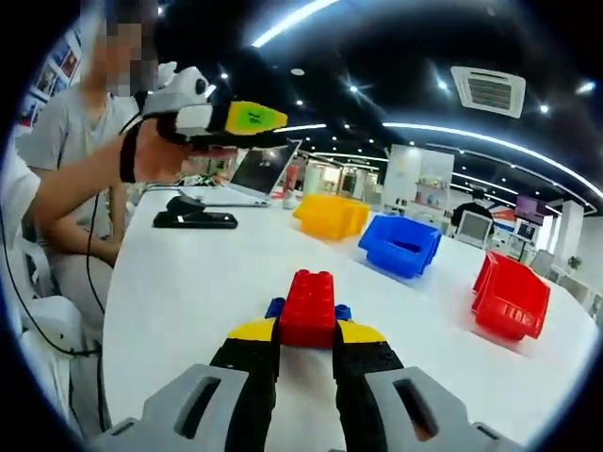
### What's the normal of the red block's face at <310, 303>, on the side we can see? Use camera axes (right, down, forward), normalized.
x=-0.05, y=-0.95, z=-0.30

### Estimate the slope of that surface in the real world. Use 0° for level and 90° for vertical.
13°

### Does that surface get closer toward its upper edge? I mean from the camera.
No

